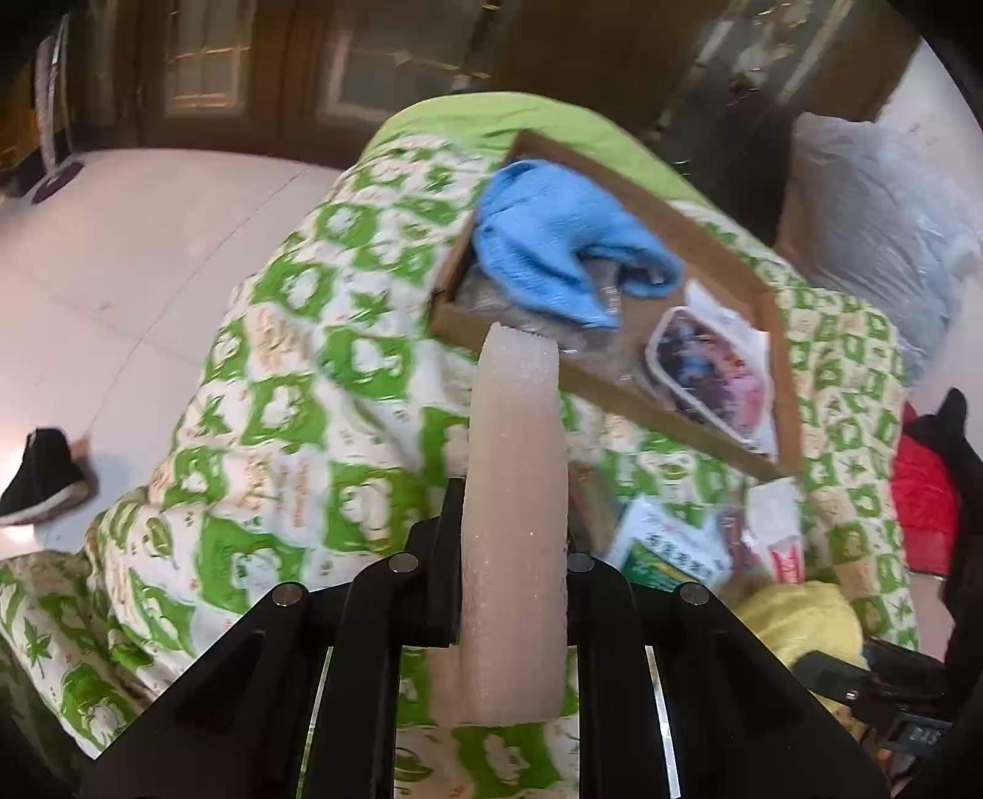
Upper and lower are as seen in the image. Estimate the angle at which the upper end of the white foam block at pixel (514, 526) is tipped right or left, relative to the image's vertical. Left by 2°
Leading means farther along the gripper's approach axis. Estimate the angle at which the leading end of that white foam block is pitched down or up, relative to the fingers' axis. Up by 46°
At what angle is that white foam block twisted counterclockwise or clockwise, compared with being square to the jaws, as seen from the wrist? Counterclockwise by 1°
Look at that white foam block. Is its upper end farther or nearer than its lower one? Farther
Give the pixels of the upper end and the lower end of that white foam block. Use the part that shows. (506, 323) and (517, 725)
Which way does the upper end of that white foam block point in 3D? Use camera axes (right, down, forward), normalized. (-0.01, -0.88, 0.48)
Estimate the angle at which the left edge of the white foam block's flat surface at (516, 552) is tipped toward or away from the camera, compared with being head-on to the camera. Toward by 9°
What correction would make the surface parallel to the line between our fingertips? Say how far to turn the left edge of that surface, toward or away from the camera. Turn it away from the camera by 4°
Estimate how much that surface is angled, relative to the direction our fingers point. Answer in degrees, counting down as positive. -44
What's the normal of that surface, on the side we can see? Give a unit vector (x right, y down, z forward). (0.09, -0.48, -0.87)
